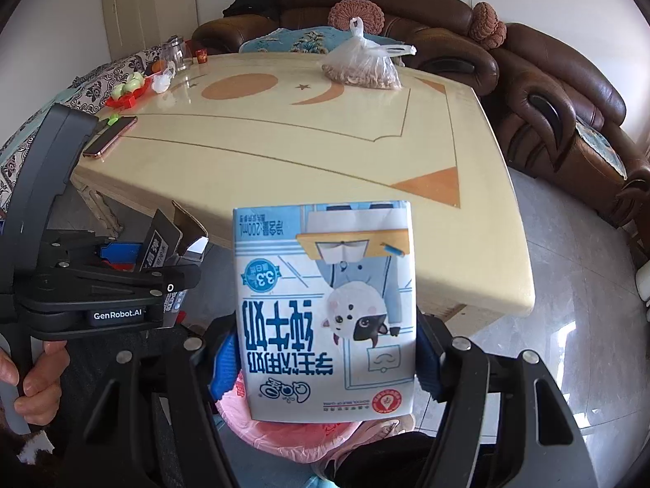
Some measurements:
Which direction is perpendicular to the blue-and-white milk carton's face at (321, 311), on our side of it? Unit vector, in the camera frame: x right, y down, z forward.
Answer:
[-0.03, -0.05, -1.00]
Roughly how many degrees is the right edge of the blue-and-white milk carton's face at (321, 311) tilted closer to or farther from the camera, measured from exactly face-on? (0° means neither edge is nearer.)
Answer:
Closer to the camera by 2 deg.
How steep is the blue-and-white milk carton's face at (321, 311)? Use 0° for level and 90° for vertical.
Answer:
31 deg.
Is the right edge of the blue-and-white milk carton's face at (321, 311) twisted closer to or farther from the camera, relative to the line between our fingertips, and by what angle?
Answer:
Closer to the camera by 1 deg.
